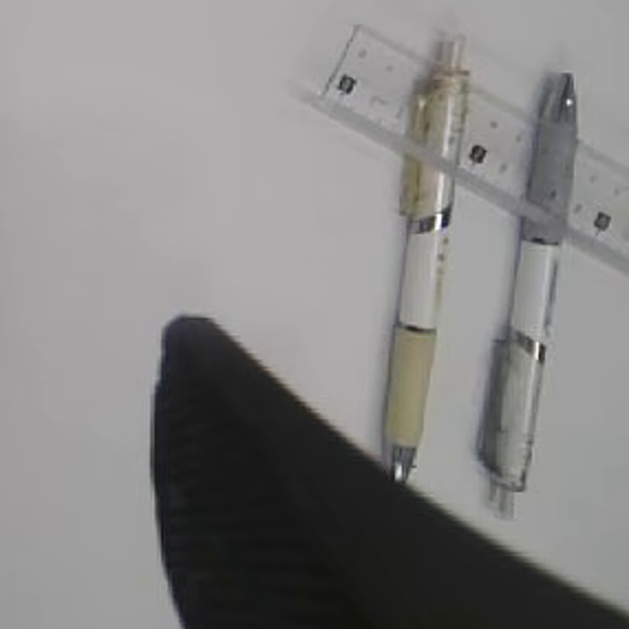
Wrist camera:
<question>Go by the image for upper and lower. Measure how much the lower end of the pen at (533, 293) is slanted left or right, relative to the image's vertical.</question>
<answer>Left by 10°</answer>
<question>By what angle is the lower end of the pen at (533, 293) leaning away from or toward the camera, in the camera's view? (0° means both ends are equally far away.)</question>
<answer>Away from the camera by 7°</answer>
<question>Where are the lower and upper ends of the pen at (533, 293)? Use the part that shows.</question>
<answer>(496, 514) and (570, 76)</answer>
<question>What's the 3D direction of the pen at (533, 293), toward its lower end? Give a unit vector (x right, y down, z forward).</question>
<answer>x=-0.18, y=0.97, z=0.17</answer>
